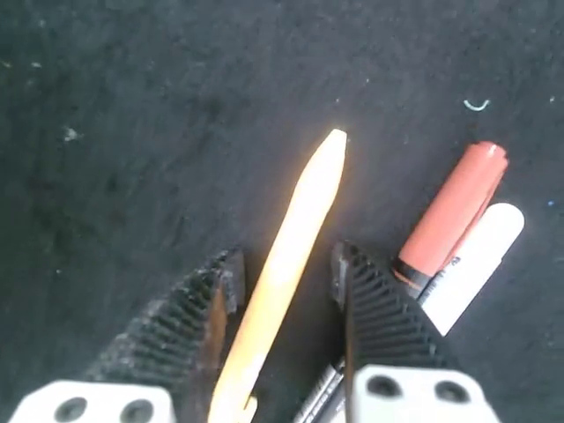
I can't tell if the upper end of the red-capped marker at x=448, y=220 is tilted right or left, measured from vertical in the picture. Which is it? right
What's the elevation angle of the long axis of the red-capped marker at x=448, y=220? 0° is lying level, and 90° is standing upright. 1 degree
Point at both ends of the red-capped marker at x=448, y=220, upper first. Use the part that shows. x=499, y=146 and x=402, y=288
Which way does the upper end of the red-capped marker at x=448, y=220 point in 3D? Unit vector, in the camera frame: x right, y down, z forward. (0.51, -0.84, -0.15)
